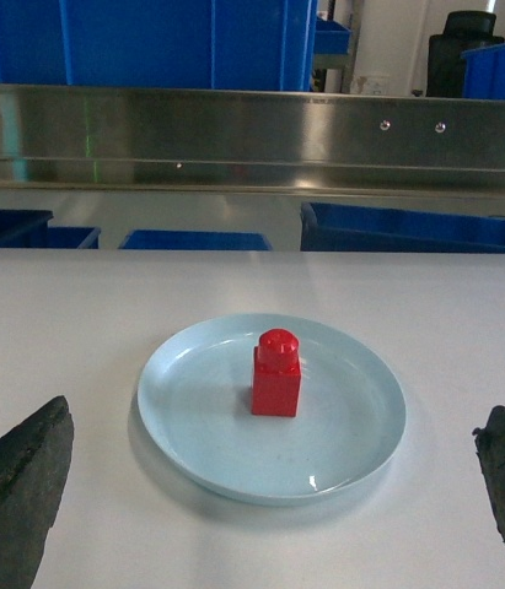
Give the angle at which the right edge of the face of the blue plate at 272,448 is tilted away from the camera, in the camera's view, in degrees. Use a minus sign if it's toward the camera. 4
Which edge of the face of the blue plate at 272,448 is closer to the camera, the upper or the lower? The lower edge
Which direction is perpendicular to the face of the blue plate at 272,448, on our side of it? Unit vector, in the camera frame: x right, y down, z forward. x=0.03, y=-0.85, z=-0.52
